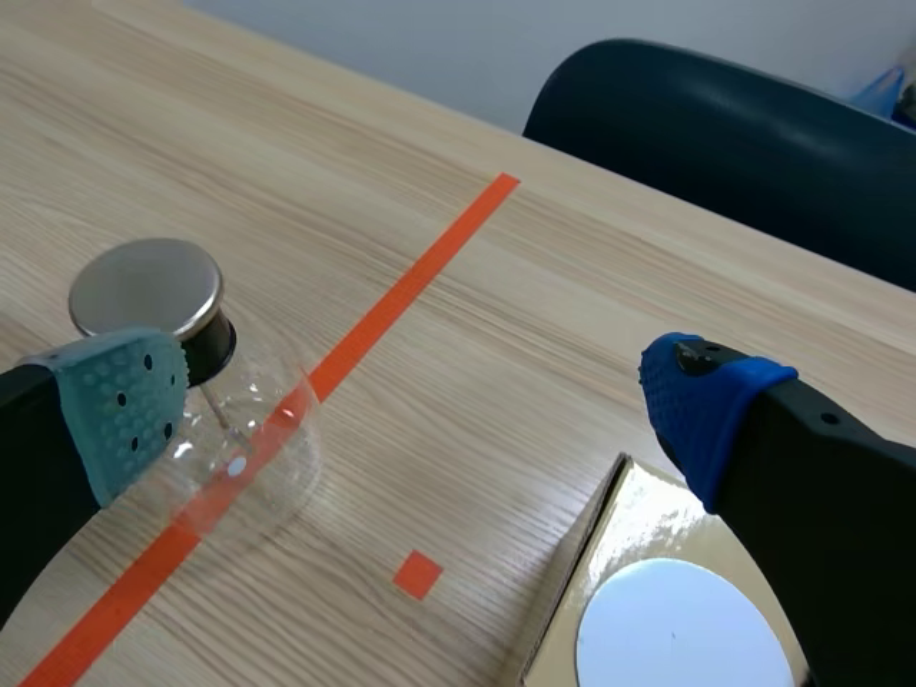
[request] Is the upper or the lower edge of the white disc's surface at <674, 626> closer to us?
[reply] lower
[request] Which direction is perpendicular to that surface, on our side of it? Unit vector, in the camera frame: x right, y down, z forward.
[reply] [0.04, -0.57, -0.82]
